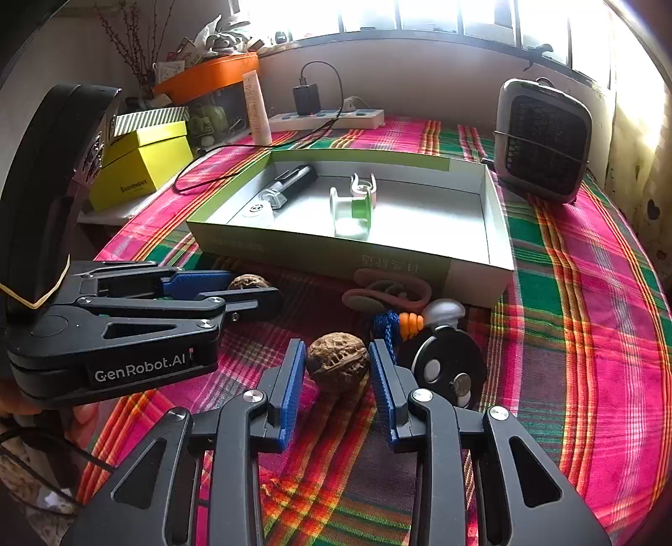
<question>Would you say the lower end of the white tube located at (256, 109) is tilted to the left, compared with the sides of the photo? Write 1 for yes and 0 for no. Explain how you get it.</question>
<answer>Ends: lower (264, 147); upper (248, 71)
Result: 0</answer>
